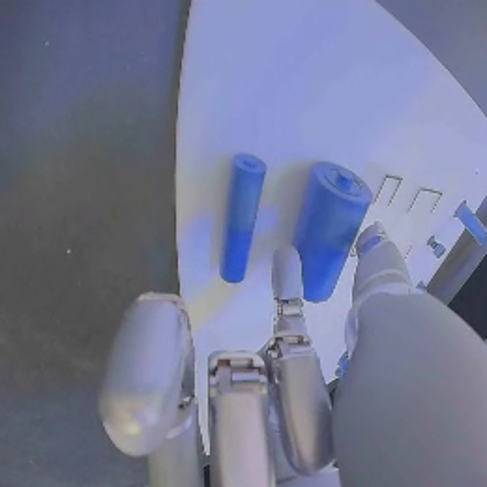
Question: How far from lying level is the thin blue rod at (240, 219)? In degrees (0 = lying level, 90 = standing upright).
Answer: 0 degrees

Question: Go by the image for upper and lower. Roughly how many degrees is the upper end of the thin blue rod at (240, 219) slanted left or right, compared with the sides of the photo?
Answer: Right by 9 degrees

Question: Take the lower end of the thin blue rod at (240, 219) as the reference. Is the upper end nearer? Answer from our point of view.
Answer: Yes

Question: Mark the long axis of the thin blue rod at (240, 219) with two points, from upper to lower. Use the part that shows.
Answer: (252, 155) and (231, 282)

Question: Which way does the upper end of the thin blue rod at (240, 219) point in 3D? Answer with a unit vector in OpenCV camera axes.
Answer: [0.16, -0.79, -0.59]

